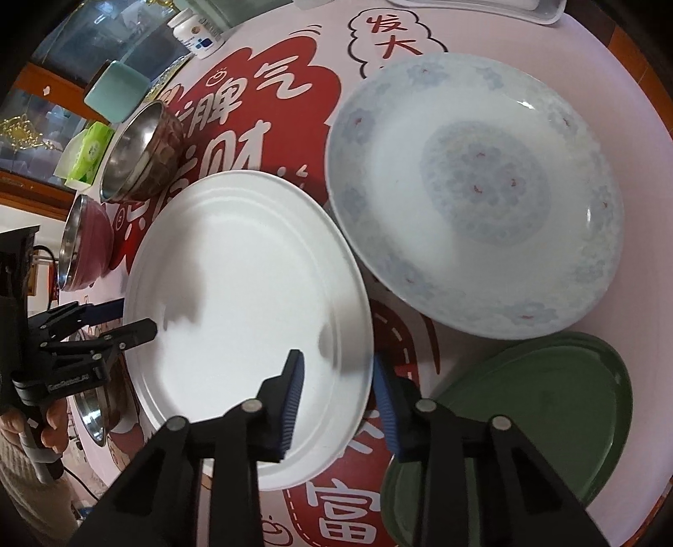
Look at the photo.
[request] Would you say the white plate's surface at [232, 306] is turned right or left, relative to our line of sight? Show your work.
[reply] Normal (right, down, forward): (-0.30, -0.08, -0.95)
Result: left
